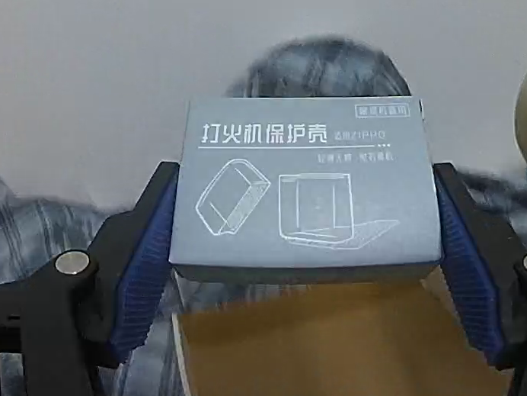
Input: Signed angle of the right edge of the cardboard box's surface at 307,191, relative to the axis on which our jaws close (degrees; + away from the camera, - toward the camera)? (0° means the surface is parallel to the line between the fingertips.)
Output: -1
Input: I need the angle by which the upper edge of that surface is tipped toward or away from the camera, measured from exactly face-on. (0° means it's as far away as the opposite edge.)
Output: away by 24 degrees
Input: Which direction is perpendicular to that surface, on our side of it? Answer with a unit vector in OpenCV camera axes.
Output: (-0.08, -0.40, -0.91)
